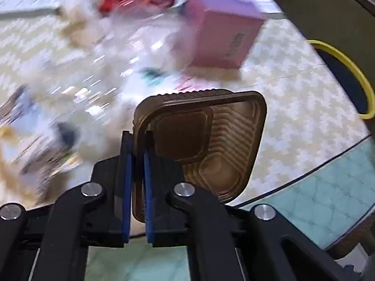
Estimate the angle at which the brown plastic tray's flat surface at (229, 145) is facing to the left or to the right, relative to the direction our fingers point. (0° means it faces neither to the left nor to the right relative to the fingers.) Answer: left by 39°
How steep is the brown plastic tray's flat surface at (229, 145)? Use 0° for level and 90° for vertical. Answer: 69°
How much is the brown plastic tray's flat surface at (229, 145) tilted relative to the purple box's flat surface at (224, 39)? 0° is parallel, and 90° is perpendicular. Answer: 53°
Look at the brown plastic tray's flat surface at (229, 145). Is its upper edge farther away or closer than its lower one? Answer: closer
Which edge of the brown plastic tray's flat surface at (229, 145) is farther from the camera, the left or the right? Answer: left
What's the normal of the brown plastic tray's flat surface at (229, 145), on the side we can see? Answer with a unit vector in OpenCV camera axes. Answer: (-0.46, 0.34, -0.82)
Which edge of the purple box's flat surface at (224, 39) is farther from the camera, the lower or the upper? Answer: lower
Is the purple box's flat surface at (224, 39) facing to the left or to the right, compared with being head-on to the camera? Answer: right
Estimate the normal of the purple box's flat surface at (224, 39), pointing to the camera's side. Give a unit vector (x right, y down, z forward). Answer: (0.17, 0.87, -0.46)
